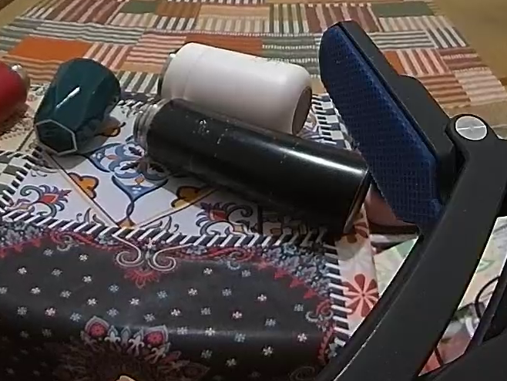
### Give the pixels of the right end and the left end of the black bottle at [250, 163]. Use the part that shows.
[364, 201] and [138, 116]

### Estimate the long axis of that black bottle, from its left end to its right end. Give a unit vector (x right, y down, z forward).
(0.87, 0.40, -0.28)

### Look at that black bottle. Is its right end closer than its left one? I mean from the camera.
yes

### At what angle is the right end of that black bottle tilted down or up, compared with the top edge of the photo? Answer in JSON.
{"direction": "down", "degrees": 21}

